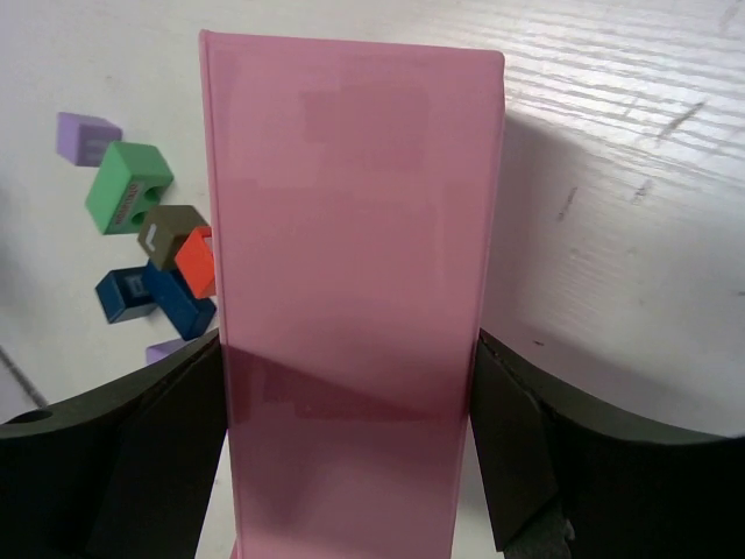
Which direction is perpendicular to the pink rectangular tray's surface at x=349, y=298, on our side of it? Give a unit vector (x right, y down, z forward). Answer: (0.00, 0.29, -0.96)
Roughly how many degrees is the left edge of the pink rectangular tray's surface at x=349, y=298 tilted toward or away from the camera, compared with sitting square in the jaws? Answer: 0 degrees
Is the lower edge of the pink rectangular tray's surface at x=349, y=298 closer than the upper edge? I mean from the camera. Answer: no
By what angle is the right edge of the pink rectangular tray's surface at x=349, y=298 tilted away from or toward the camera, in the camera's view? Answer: toward by 3 degrees
